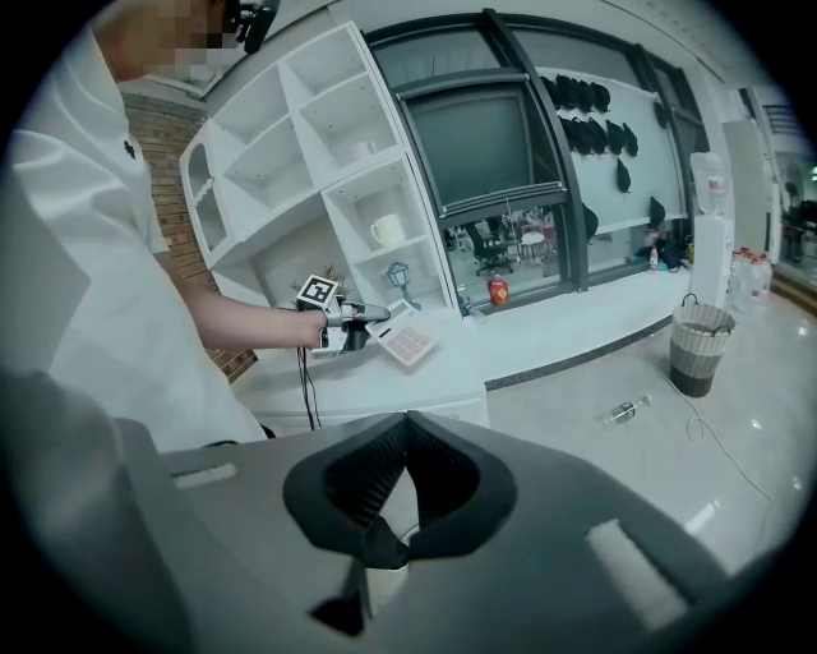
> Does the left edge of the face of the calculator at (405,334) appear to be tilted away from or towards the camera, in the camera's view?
Away
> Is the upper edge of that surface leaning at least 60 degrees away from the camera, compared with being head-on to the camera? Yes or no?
No
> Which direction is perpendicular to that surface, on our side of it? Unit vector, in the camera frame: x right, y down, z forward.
[-0.13, -0.64, -0.75]
